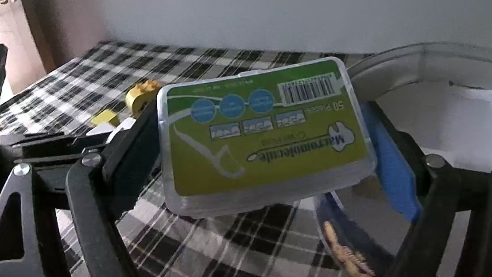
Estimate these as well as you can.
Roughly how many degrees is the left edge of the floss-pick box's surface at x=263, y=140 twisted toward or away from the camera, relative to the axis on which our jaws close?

0°

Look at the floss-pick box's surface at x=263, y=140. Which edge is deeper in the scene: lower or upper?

the upper edge

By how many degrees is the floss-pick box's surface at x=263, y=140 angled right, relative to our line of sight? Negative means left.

0

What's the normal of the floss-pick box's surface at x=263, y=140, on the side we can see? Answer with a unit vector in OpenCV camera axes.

x=-0.06, y=-0.21, z=-0.98

